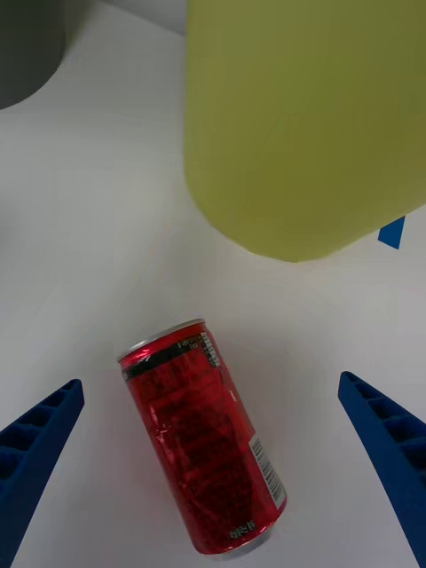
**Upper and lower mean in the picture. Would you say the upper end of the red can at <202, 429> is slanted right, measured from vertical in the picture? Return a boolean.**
False

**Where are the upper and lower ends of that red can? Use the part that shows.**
<165, 330> and <249, 550>

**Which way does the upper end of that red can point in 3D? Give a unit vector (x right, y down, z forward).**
[-0.38, -0.91, 0.18]

